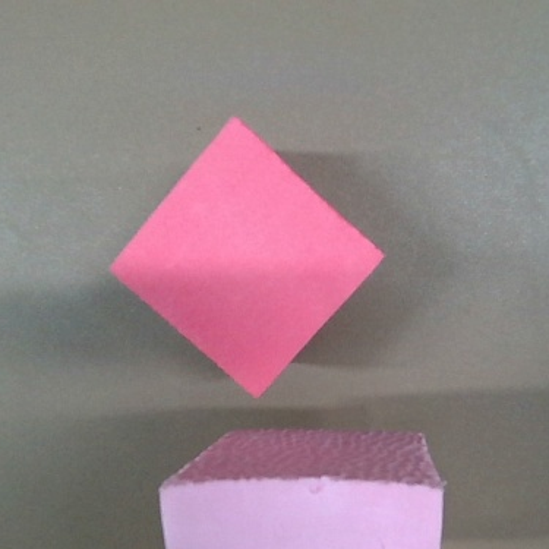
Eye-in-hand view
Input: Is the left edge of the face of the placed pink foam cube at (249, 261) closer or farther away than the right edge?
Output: farther away
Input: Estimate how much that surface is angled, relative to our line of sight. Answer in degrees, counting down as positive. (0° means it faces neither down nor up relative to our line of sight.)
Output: 2
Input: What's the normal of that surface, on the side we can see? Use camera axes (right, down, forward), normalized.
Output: (-0.15, 0.05, -0.99)
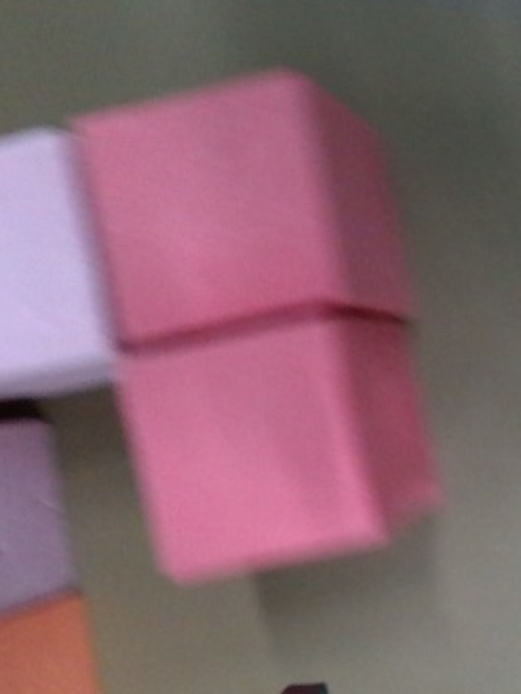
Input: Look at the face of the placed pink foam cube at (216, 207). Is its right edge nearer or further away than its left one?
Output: nearer
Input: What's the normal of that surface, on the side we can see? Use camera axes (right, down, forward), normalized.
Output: (-0.45, -0.01, -0.89)
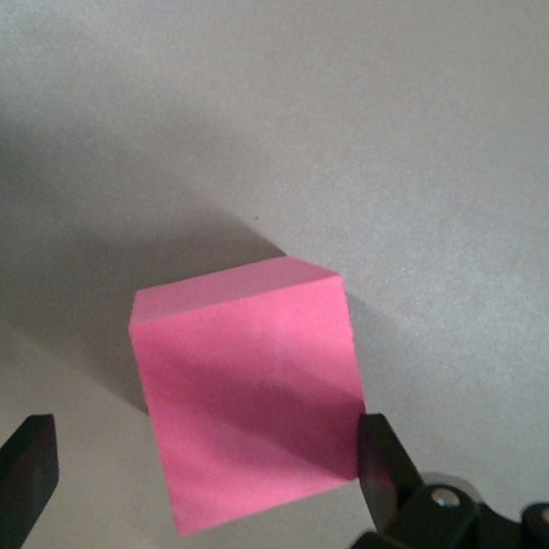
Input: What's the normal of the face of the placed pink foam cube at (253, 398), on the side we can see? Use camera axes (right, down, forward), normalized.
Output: (0.13, 0.13, -0.98)
